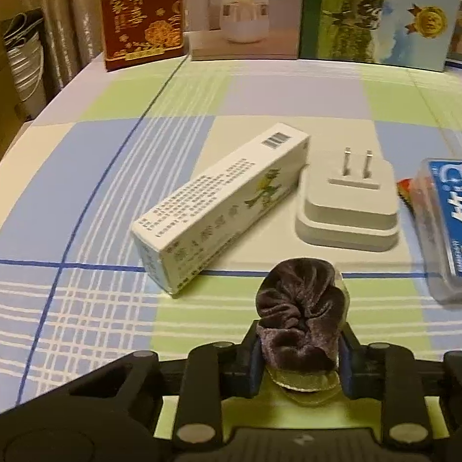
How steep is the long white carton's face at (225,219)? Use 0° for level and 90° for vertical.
89 degrees.
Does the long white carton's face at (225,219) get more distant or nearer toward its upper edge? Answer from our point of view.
Nearer.
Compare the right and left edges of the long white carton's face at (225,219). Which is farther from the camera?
Right.
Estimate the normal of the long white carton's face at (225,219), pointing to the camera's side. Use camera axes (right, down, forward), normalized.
x=0.73, y=0.45, z=-0.51
